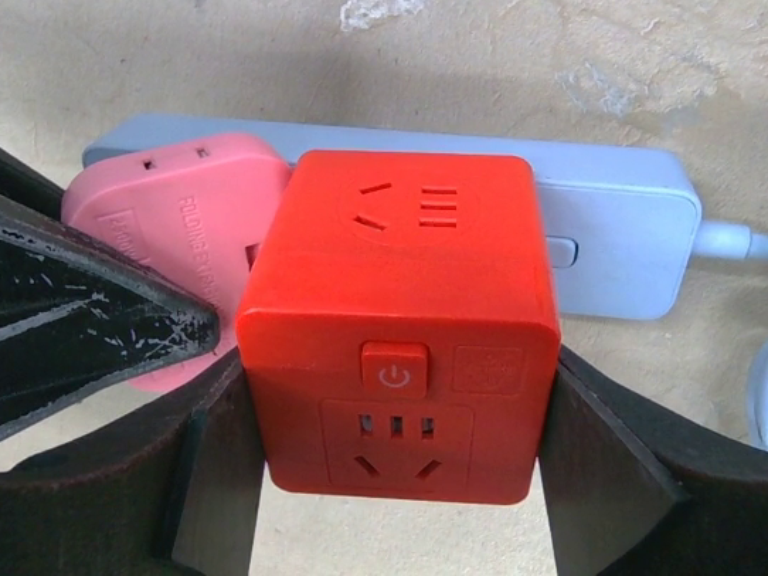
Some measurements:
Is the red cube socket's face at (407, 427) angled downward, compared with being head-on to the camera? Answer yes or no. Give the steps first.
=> Normal (right, down, forward): (-0.07, 0.60, -0.80)
Result: yes
